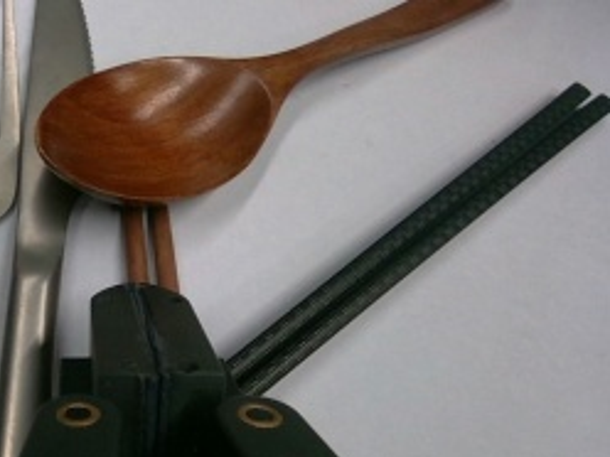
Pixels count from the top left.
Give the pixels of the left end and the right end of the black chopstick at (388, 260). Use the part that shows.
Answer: (234, 382) and (600, 93)
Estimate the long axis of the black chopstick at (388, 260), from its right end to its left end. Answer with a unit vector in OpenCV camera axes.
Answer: [-0.62, 0.47, -0.63]
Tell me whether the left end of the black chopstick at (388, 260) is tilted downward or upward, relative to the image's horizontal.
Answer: down
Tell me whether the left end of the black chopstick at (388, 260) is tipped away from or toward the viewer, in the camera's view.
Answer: toward
